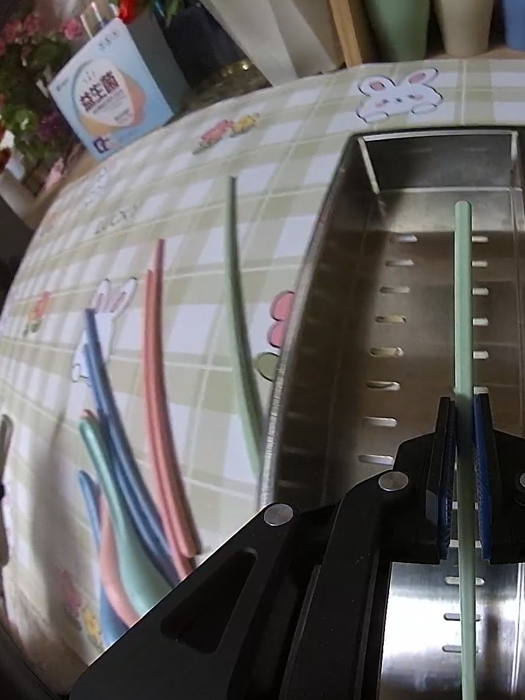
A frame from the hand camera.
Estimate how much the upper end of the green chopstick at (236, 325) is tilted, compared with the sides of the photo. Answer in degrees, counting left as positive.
6
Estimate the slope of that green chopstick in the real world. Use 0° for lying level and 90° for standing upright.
0°
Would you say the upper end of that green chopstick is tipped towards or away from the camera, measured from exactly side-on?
away
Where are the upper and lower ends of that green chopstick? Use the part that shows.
(233, 176) and (263, 471)
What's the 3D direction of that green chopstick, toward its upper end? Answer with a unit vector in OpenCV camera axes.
x=-0.15, y=-0.84, z=0.52
